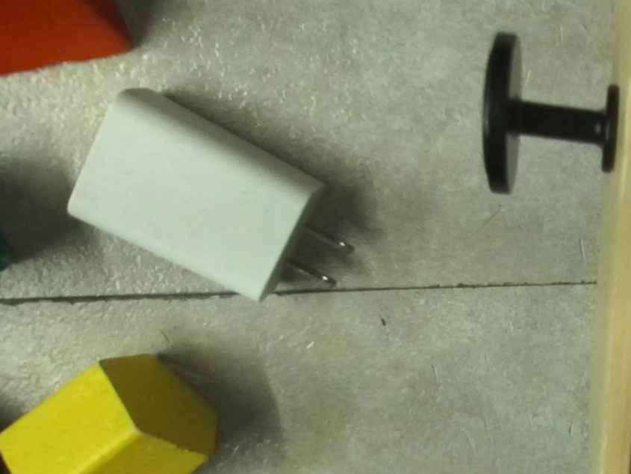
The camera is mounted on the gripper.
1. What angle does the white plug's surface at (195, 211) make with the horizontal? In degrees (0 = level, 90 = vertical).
1°
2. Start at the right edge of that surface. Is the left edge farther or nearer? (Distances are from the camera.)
farther
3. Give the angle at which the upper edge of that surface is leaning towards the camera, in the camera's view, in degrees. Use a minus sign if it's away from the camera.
10
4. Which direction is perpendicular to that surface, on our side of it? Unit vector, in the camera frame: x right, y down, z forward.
[-0.21, 0.18, -0.96]
